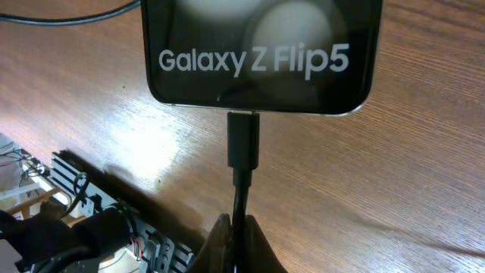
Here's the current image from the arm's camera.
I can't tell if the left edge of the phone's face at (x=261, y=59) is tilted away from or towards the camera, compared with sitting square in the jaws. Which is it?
Away from the camera.
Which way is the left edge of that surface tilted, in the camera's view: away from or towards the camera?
Away from the camera.
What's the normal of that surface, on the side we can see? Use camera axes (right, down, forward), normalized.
x=-0.33, y=0.24, z=-0.91
